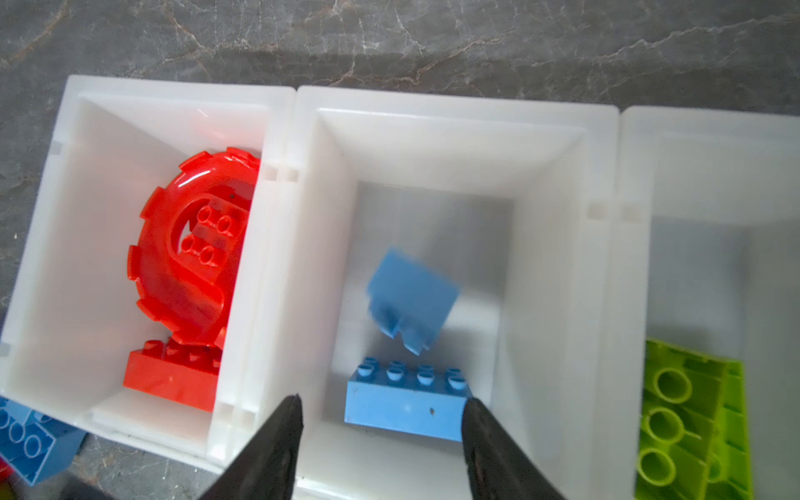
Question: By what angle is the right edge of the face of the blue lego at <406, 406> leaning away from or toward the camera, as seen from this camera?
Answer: 5 degrees toward the camera

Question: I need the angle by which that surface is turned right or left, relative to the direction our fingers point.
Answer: 11 degrees left

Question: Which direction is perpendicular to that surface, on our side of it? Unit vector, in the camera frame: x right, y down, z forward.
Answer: (-0.09, -0.12, -0.99)

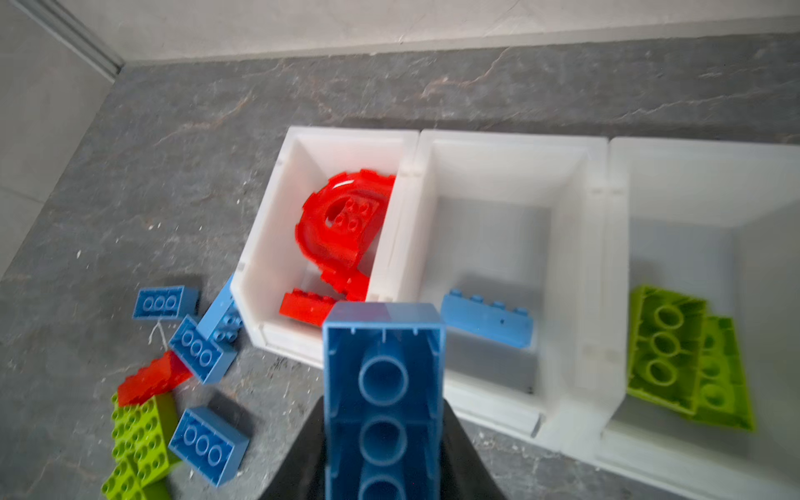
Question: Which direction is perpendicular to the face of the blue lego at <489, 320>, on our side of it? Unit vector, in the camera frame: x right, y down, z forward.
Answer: (-0.19, -0.29, -0.94)

